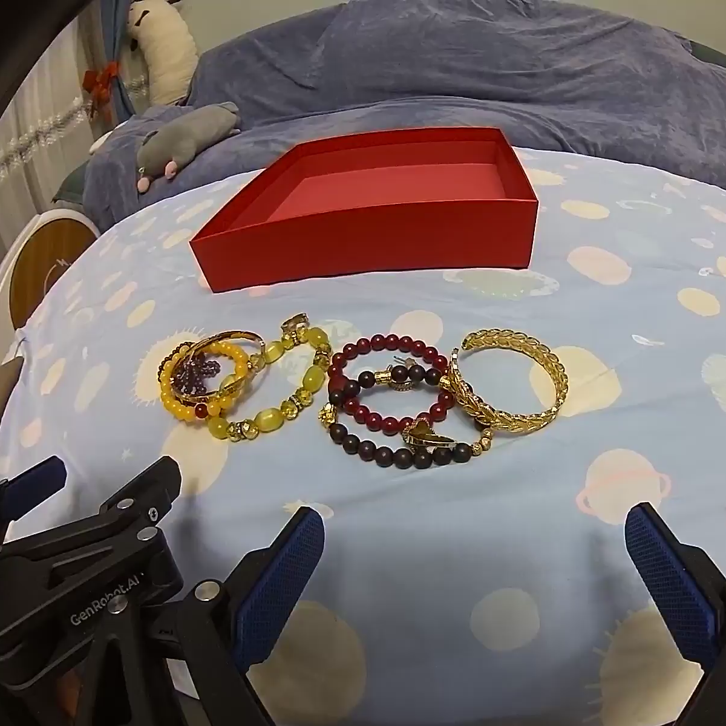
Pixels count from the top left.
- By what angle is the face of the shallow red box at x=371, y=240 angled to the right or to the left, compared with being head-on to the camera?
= left by 10°
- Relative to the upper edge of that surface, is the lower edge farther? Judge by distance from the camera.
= yes
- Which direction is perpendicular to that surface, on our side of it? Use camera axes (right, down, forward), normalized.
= x=-0.13, y=0.75, z=-0.64
